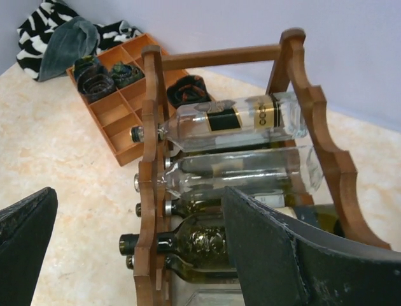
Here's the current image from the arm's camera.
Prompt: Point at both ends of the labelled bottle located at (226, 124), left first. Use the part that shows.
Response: (157, 131) and (306, 115)

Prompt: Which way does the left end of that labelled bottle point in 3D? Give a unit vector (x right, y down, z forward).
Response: (-0.99, 0.08, 0.09)

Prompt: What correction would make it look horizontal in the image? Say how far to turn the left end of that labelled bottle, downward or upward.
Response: turn it upward by 6 degrees

